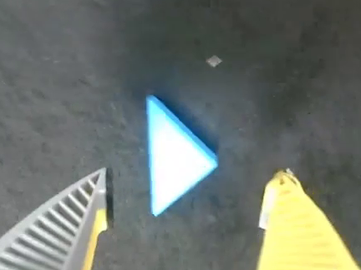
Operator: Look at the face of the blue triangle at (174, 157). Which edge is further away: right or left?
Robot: Left.
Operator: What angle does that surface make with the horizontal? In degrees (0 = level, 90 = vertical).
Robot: 9 deg.
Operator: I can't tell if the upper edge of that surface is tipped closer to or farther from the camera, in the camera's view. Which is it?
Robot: Closer.
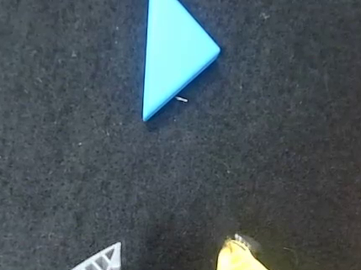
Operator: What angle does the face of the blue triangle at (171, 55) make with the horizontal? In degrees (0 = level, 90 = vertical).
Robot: 4 deg.
